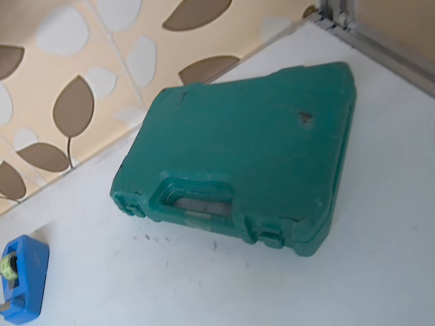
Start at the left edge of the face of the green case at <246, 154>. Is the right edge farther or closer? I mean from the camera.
Closer.
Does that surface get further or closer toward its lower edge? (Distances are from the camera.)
Closer.
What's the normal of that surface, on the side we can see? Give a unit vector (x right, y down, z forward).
[-0.30, -0.58, -0.76]
